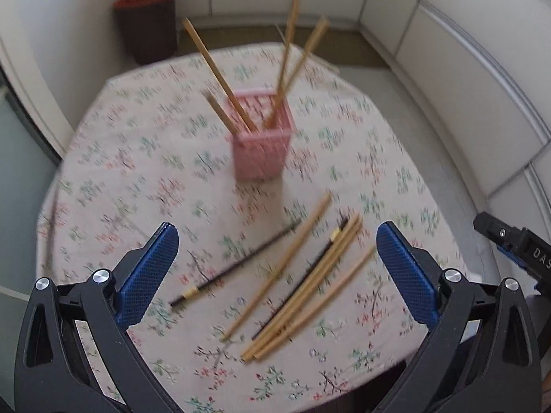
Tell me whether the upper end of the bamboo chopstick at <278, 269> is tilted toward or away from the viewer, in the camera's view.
Away
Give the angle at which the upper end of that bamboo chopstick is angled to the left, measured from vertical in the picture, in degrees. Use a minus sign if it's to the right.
-36
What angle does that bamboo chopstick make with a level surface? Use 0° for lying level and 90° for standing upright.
1 degree
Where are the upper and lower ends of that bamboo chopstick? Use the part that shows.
<329, 192> and <222, 341>
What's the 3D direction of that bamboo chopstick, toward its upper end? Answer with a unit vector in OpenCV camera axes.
(0.56, -0.74, 0.37)
